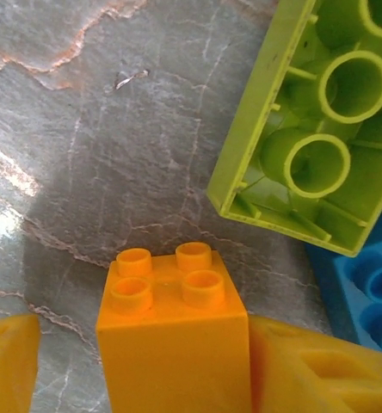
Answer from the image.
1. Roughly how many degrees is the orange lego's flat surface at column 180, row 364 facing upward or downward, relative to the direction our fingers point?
10 deg up
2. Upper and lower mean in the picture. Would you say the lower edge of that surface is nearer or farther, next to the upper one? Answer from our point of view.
farther
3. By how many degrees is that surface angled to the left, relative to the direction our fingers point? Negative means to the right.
1
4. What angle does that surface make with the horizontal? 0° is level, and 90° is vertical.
1 deg
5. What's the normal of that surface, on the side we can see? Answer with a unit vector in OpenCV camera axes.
(0.13, 0.28, -0.95)
